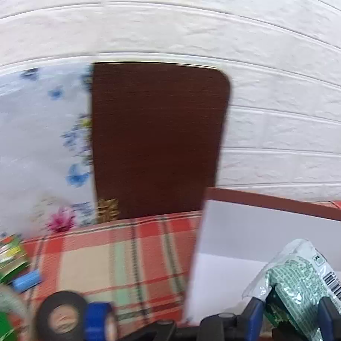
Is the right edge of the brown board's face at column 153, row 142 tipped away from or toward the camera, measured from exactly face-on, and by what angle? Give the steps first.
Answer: Normal (right, down, forward): (0.20, 0.37, -0.91)
Result: away by 8 degrees
